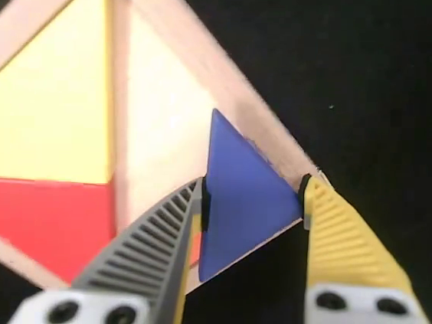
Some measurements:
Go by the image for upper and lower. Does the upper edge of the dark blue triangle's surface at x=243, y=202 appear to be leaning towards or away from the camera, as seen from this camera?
towards

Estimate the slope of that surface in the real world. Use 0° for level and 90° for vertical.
3 degrees

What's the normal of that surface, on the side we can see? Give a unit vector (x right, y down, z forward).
[0.00, 0.44, -0.90]

